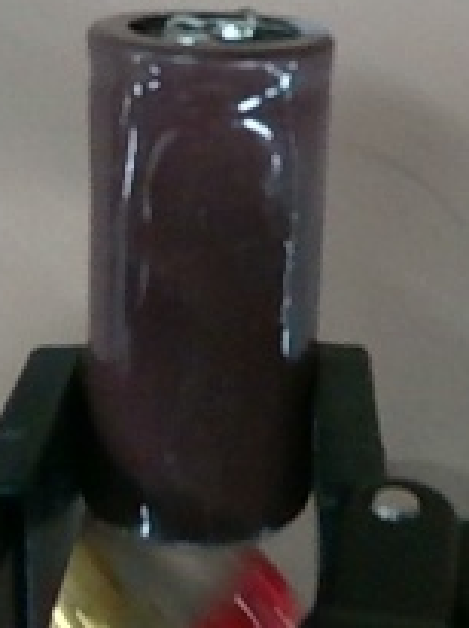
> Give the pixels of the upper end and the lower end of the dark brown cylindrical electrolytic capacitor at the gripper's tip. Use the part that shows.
(219, 12) and (187, 538)
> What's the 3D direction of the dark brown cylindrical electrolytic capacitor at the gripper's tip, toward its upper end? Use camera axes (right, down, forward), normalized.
x=0.06, y=-0.93, z=-0.36
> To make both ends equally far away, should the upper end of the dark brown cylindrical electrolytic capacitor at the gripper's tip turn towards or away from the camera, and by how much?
Turn it away from the camera by 20 degrees.
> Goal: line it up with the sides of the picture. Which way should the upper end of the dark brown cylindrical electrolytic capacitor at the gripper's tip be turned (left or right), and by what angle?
Turn it left by 4 degrees.
